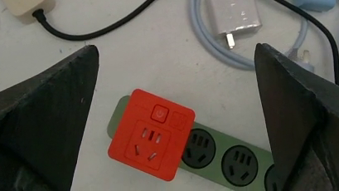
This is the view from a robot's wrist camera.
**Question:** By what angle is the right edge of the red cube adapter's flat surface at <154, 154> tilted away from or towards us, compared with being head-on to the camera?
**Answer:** 3° towards.

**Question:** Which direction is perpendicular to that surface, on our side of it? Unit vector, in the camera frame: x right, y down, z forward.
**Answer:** [-0.01, -0.05, -1.00]

